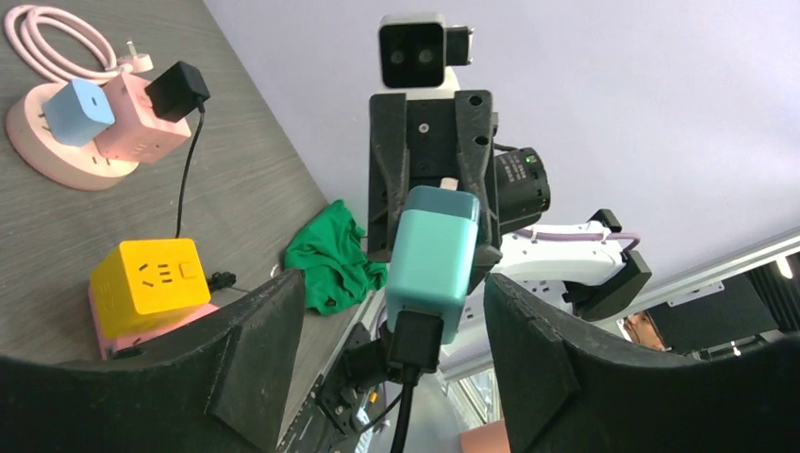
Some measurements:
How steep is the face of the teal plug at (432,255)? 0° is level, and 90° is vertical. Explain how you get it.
Normal (right, down, forward): x=-0.02, y=-0.51, z=-0.86
Up: x=0.84, y=-0.45, z=-0.30
Result: 62 deg.
